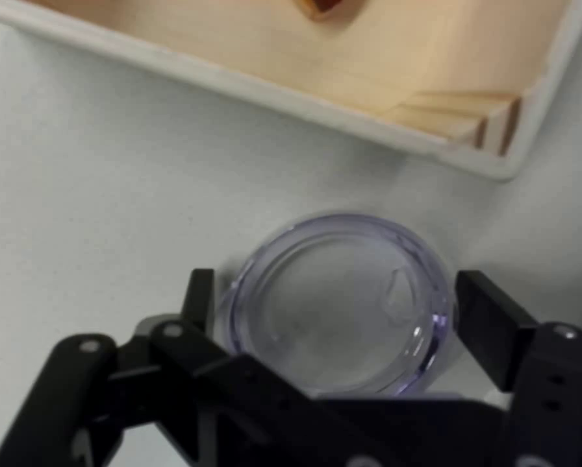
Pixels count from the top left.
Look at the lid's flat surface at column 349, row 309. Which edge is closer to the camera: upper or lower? upper
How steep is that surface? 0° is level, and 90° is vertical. 0°
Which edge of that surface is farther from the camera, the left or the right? right
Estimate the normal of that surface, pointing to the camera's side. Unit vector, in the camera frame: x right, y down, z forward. [0.11, 0.28, -0.95]
